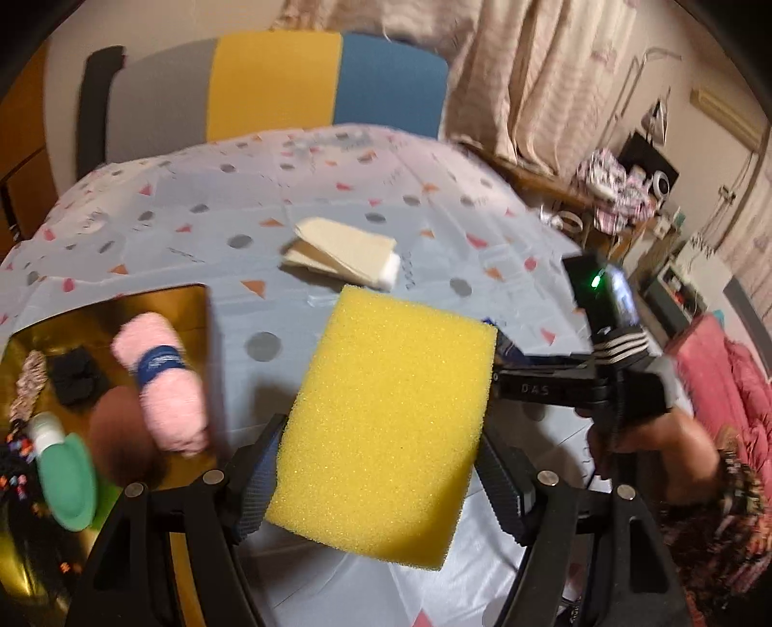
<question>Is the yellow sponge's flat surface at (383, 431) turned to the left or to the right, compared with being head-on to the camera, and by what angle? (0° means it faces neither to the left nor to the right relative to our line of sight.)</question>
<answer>to the right by 4°</answer>
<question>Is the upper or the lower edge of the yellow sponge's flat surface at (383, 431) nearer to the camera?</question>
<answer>the lower edge</answer>
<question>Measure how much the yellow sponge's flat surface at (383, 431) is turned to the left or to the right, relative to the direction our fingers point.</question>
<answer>to the right by 3°</answer>
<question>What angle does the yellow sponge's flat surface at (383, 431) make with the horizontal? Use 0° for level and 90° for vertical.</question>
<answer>16°</answer>
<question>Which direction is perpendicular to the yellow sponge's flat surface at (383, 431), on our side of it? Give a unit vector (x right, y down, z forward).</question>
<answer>[0.07, -0.52, -0.85]</answer>
